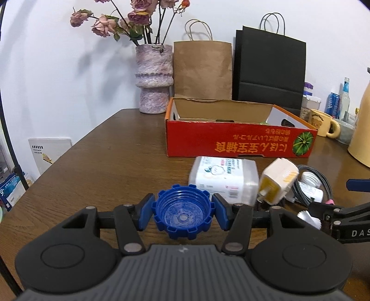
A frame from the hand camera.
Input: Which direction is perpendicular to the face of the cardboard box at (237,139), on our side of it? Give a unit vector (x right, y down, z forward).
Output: [0.03, 0.51, -0.86]
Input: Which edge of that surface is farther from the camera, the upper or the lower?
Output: Lower.
